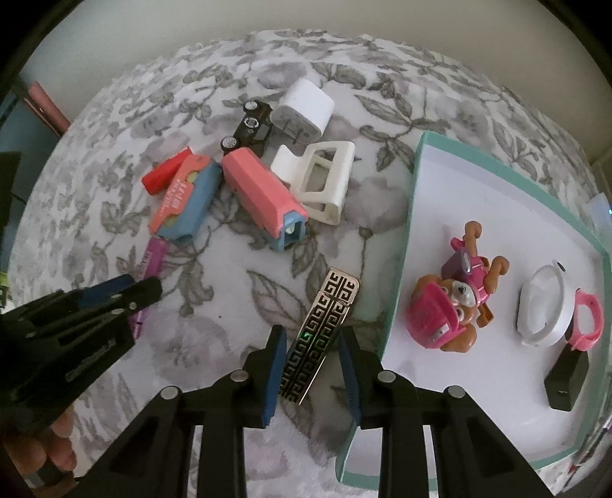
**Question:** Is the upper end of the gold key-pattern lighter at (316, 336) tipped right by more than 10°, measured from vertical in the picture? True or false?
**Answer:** true

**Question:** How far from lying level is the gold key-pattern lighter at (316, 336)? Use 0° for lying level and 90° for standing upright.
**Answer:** 2°

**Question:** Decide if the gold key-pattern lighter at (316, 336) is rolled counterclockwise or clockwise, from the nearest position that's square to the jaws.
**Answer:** clockwise

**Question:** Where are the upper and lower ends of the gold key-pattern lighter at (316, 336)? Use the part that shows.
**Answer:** (345, 272) and (285, 399)

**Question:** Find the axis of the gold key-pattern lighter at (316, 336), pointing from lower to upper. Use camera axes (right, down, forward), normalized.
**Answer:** (0.43, -0.88, 0.21)

